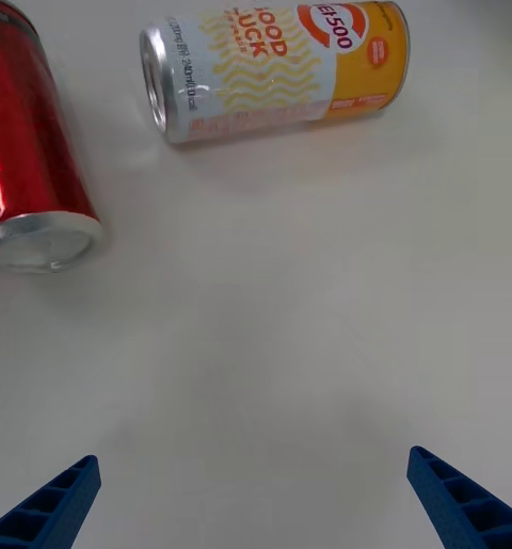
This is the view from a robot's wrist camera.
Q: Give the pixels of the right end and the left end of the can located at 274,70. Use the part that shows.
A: 409,54 and 146,86
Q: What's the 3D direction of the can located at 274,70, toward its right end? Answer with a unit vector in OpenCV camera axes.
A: x=0.92, y=-0.24, z=0.31
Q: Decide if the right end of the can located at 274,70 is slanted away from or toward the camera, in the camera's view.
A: Away from the camera.
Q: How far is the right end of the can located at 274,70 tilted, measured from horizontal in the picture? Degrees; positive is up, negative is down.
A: 7
